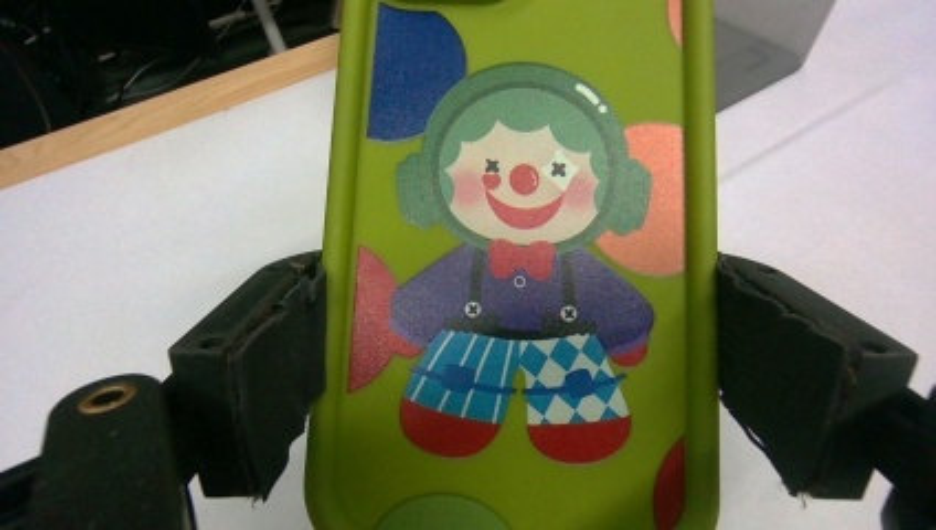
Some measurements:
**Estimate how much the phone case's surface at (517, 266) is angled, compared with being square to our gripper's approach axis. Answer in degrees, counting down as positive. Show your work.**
Normal (right, down, forward): [0.01, -0.11, -0.99]
Fingers: [0.00, -0.32, 0.95]
Result: -25

